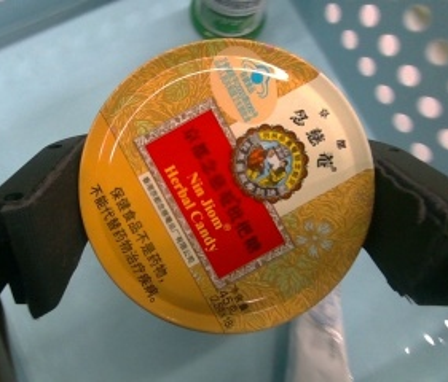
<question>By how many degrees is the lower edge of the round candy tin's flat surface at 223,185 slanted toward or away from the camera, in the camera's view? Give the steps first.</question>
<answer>Normal (right, down, forward): [0.07, 0.01, -1.00]
Result: 0 degrees.</answer>
